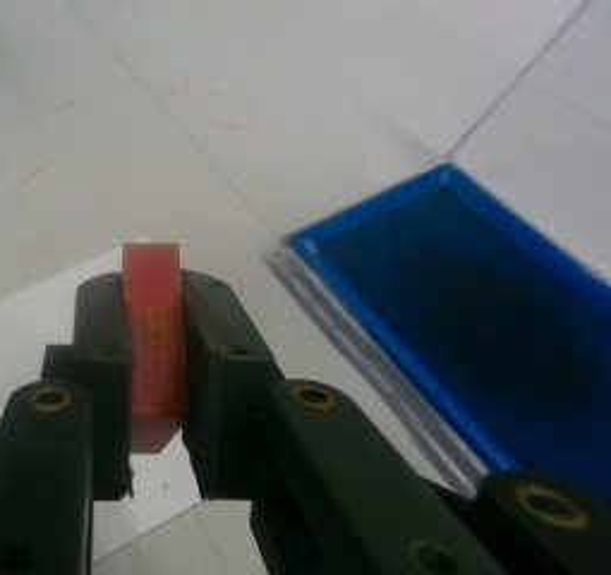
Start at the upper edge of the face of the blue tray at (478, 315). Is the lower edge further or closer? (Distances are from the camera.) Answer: closer
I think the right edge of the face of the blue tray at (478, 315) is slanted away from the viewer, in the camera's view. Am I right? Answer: yes
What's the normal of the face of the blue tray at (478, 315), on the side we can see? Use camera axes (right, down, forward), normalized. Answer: (0.24, -0.53, -0.81)
